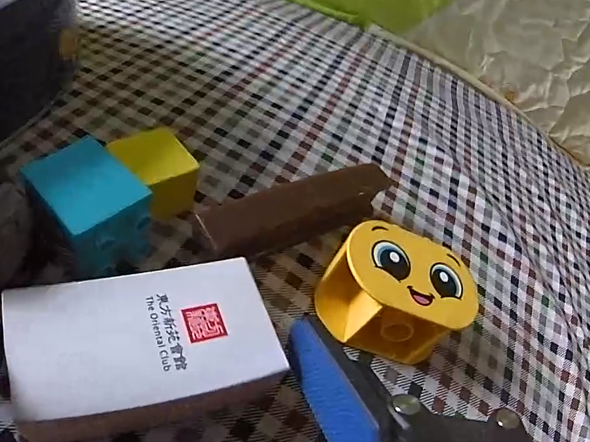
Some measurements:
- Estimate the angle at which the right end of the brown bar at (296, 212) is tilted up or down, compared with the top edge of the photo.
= up by 18 degrees
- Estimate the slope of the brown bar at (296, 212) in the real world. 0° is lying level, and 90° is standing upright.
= 0 degrees
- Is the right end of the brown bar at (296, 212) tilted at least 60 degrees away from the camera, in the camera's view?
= no
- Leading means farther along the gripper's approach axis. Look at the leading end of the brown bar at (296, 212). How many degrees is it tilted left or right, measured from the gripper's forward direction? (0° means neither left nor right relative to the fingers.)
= right by 71 degrees
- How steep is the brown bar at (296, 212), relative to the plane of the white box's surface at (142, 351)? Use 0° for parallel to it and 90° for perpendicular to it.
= 0 degrees
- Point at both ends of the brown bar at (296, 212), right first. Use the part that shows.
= (392, 180) and (199, 243)
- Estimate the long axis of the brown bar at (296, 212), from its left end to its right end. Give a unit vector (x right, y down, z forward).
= (0.77, -0.25, 0.58)
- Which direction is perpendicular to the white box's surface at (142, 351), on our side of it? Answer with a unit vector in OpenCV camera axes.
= (0.34, -0.61, -0.72)
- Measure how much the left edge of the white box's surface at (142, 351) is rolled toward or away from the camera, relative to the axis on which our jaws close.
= toward the camera by 3 degrees
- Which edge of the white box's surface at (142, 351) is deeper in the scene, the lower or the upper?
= the upper edge
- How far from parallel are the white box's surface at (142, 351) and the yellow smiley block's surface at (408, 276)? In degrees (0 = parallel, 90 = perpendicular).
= 2 degrees
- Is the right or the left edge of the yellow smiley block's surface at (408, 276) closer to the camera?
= the left edge
